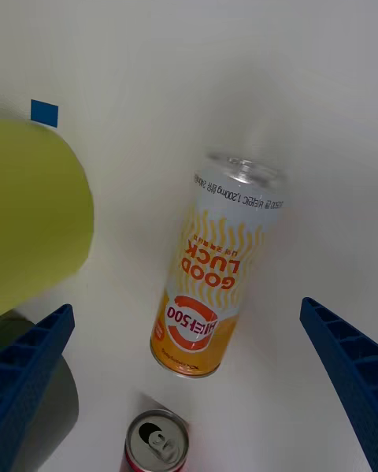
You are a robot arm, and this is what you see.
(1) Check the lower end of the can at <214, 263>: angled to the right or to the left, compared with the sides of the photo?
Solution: Left
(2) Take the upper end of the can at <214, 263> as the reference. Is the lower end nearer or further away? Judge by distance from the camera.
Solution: Further away
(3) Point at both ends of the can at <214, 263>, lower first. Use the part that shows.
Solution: <178, 374> and <248, 158>
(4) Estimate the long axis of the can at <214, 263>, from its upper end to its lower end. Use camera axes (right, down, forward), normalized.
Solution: x=-0.25, y=0.88, z=0.40
